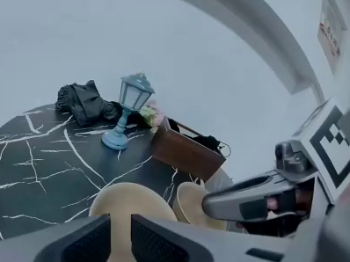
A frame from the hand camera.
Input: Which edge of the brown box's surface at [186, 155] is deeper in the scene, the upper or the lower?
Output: the lower edge
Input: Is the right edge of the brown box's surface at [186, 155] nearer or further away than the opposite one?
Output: further away
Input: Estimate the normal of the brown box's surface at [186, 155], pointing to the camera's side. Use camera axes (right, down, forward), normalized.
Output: (0.14, 0.37, -0.92)
